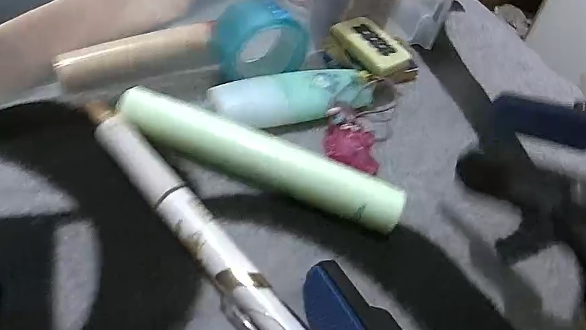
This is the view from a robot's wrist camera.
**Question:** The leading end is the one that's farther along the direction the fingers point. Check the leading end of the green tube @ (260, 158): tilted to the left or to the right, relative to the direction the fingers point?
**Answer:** to the left

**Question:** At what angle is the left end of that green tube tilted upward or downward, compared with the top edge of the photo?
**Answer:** upward by 22°

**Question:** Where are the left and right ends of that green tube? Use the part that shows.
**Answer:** (118, 101) and (400, 217)

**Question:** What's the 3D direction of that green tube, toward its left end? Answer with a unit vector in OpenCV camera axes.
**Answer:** (-0.93, -0.38, -0.02)

